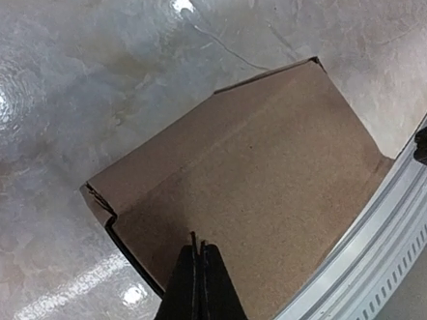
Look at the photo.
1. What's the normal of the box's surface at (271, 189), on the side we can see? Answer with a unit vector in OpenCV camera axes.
x=0.32, y=-0.21, z=-0.92
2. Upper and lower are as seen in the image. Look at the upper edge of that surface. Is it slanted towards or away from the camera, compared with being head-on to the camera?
away from the camera
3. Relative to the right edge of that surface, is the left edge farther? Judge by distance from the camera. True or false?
false
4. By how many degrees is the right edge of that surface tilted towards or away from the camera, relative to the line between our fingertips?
17° away from the camera
